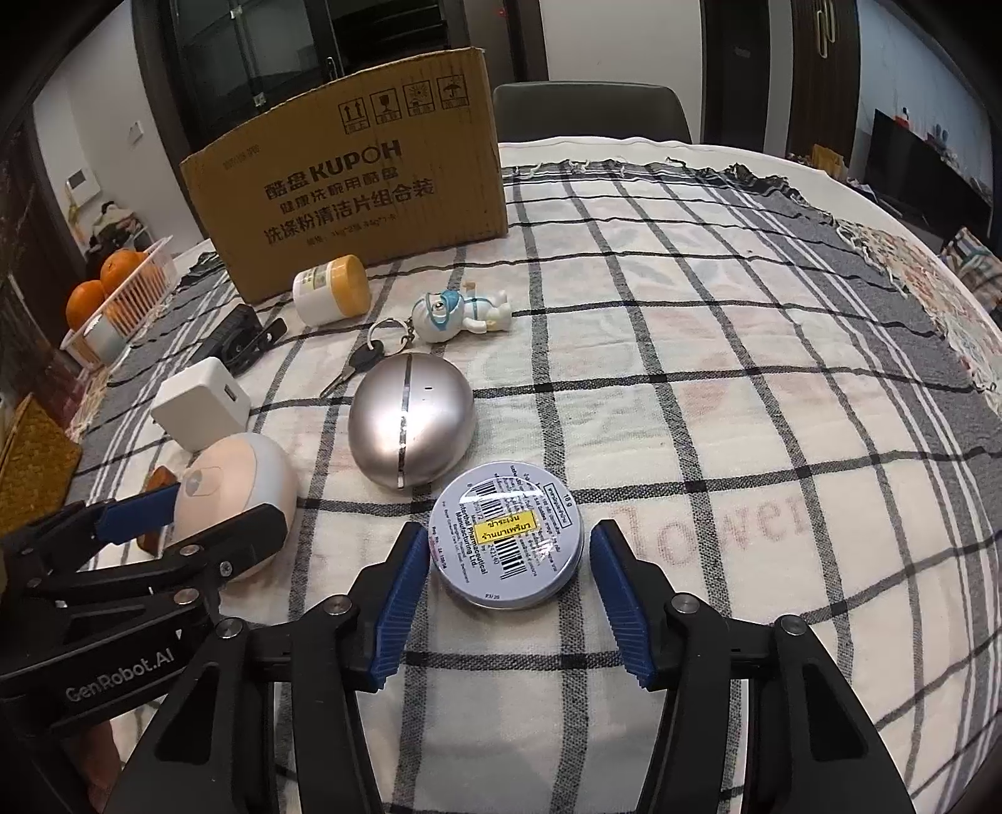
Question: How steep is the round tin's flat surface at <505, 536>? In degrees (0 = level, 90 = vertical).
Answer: 1 degree

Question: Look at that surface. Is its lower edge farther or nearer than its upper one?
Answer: Nearer

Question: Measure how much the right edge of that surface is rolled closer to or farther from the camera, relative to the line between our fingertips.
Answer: 7 degrees closer to the camera

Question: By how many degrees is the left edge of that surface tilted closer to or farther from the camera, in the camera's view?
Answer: 7 degrees farther from the camera

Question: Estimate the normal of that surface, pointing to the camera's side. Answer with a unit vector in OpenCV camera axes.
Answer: (-0.13, -0.61, -0.78)

